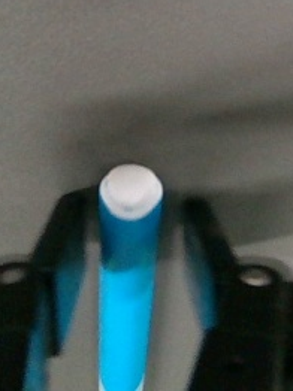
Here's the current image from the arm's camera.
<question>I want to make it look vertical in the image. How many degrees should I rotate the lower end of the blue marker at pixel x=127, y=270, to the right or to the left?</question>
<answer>turn it to the right by 3 degrees</answer>
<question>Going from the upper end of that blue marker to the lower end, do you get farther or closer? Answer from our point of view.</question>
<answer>farther</answer>
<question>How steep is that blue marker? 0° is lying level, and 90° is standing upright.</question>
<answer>3 degrees</answer>
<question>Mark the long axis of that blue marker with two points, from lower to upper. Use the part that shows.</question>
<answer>x=121, y=390 and x=133, y=164</answer>
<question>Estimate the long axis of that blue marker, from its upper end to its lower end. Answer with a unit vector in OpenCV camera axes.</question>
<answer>x=-0.05, y=0.69, z=0.72</answer>
